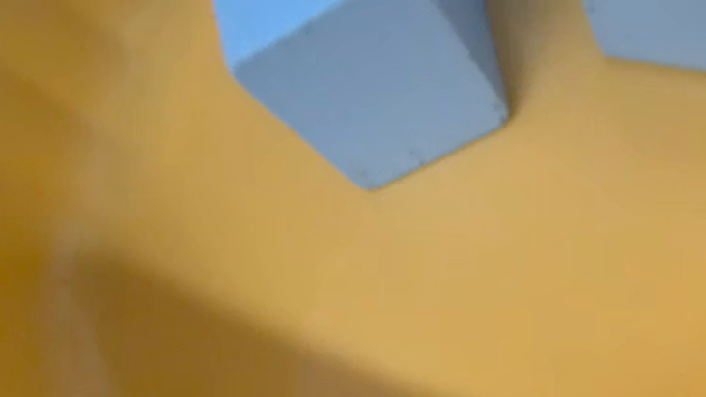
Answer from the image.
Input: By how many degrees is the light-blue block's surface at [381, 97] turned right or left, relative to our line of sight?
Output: right by 7°
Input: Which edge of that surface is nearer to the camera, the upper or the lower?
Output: upper
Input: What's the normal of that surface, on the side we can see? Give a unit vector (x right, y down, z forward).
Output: x=0.08, y=0.76, z=-0.65
